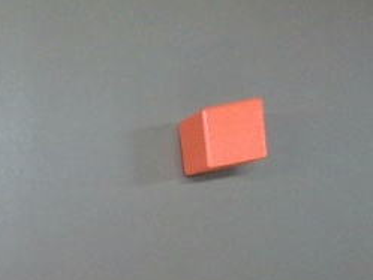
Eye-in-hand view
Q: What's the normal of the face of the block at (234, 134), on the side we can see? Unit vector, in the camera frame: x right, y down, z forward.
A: (0.37, -0.14, -0.92)
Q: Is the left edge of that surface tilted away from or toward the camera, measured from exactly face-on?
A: toward
